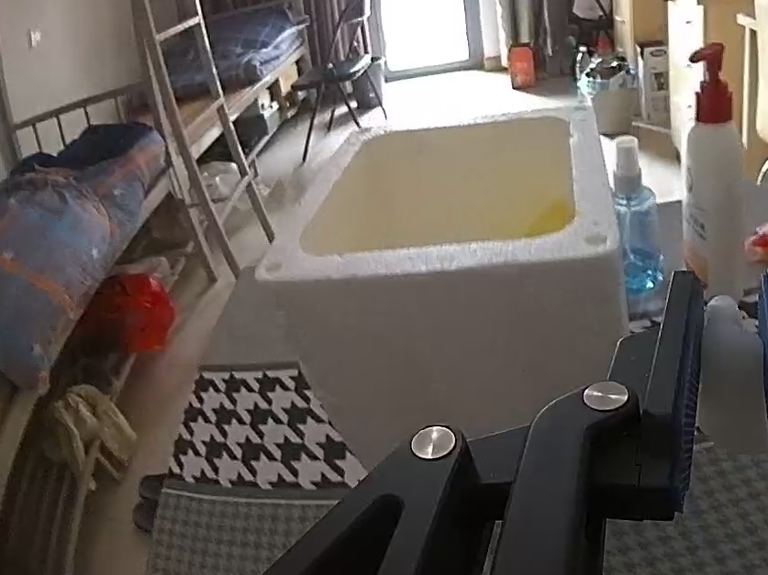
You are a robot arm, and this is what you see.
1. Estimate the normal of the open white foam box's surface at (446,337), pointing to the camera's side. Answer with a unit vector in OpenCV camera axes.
[-0.24, 0.61, -0.76]
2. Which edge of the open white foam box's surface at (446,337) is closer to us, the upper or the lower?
The upper edge
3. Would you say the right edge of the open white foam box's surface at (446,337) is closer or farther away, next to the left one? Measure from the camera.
Closer
